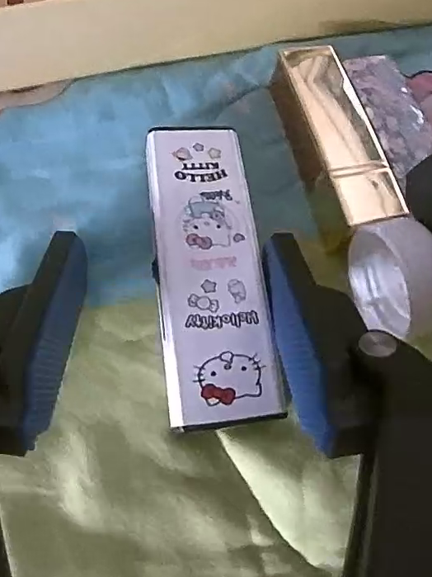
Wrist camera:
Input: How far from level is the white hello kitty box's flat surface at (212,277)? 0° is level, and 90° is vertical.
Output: 3°
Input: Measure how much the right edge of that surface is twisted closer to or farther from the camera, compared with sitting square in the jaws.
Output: 4° farther
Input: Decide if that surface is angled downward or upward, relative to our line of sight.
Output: up
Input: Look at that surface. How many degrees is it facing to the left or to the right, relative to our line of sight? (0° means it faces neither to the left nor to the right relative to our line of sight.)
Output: 9° right
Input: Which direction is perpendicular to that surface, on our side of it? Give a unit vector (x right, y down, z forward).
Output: (0.16, -0.31, -0.94)
